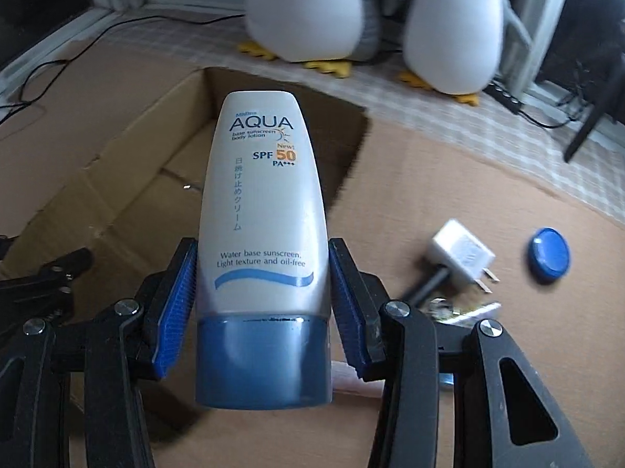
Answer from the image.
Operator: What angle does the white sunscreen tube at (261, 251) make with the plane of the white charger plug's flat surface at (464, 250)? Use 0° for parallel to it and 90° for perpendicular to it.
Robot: 7 degrees
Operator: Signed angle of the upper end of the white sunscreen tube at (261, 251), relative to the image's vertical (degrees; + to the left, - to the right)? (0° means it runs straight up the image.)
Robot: 1
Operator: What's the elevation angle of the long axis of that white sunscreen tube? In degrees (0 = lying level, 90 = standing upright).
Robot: 7 degrees
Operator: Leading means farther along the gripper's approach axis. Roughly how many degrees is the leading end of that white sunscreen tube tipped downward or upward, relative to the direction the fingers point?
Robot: Up by 41 degrees
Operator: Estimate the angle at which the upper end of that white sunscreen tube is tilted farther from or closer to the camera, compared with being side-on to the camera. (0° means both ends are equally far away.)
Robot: Farther by 24 degrees
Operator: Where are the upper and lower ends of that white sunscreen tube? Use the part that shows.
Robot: (259, 91) and (263, 409)
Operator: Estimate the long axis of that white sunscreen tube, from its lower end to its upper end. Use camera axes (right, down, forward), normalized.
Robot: (-0.08, -0.93, 0.36)
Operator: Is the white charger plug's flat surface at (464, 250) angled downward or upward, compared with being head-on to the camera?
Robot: Up
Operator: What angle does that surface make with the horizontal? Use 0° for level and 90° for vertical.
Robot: 1 degree
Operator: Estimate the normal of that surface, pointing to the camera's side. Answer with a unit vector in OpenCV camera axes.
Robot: (0.05, -0.48, -0.88)
